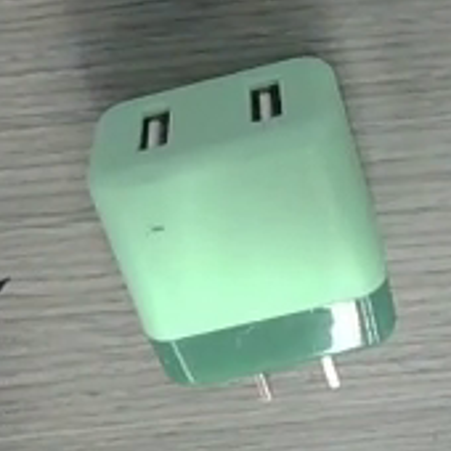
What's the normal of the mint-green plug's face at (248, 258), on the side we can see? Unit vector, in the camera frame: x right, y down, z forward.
(0.04, 0.55, -0.84)
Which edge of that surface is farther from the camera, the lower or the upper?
the lower edge
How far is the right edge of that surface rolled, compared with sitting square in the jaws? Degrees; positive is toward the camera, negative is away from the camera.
-3
